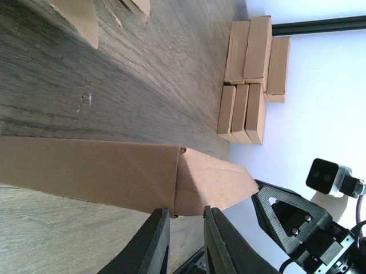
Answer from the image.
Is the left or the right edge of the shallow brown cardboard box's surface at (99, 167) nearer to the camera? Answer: right
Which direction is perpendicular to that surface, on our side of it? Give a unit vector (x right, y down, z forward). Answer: [-0.36, -0.23, -0.90]
